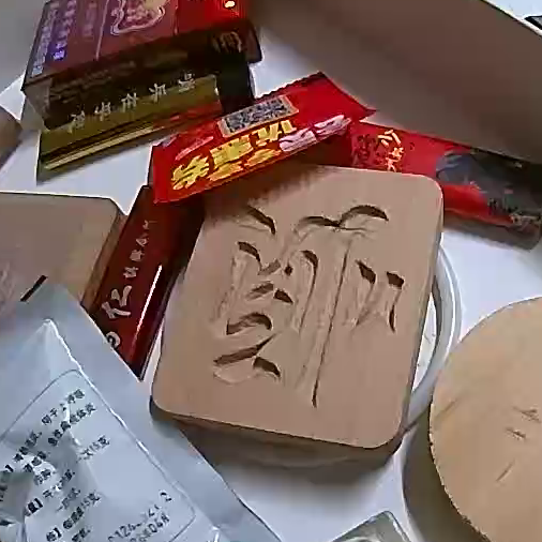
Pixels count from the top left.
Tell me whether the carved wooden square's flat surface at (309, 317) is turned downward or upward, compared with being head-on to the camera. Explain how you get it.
Normal (right, down, forward): x=-0.24, y=-0.45, z=-0.86
Result: up
